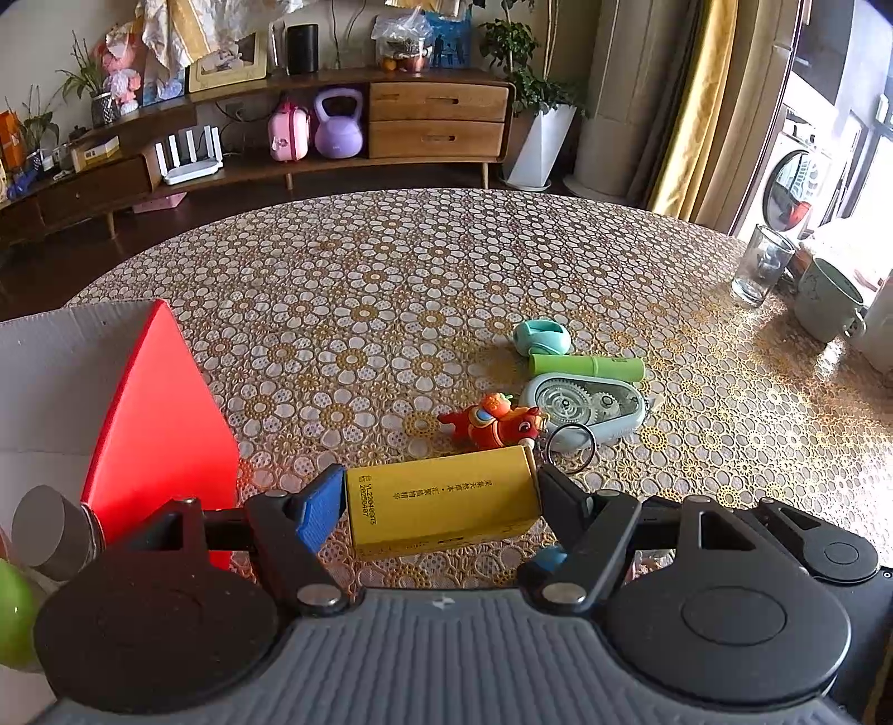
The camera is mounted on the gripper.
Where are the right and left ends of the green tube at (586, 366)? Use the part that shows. (645, 370) and (528, 361)
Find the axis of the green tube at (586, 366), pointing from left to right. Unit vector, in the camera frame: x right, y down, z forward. x=1.00, y=0.07, z=0.03
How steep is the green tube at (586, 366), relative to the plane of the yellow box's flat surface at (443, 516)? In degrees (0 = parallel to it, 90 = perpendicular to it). 1 degree
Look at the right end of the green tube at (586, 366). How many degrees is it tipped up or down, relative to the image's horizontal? down by 4 degrees
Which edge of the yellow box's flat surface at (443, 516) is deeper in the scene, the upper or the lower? the upper edge
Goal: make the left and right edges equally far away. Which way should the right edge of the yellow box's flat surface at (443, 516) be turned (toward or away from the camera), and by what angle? turn it toward the camera by 5 degrees
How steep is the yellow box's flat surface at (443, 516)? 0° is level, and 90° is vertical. 10 degrees
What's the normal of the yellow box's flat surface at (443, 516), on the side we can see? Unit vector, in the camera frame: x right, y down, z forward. x=0.09, y=-0.55, z=-0.83
